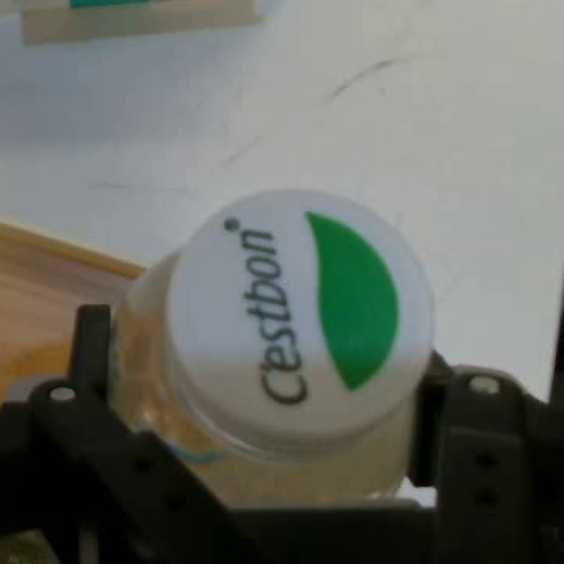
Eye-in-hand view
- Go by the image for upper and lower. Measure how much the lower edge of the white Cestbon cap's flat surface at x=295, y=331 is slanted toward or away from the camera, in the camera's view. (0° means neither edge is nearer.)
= toward by 30 degrees
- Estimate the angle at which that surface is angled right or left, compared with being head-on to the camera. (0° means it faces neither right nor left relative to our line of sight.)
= right by 13 degrees
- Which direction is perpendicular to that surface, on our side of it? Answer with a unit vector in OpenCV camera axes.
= (0.18, -0.53, -0.83)
